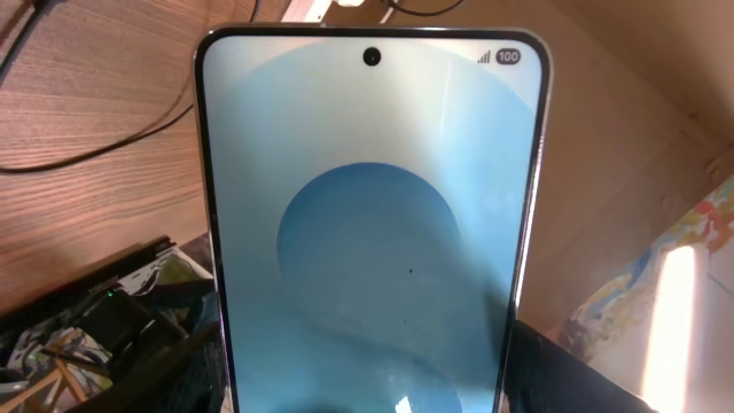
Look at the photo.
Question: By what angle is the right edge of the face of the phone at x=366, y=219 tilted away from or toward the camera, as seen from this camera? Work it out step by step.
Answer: Normal (right, down, forward): [-0.03, 0.28, -0.96]
Result: Toward by 2°.

